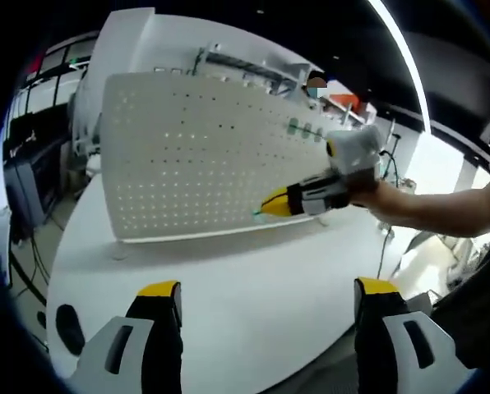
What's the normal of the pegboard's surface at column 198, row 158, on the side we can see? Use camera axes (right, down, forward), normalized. (0.42, 0.50, -0.76)
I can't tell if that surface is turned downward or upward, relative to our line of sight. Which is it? down
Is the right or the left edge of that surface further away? right
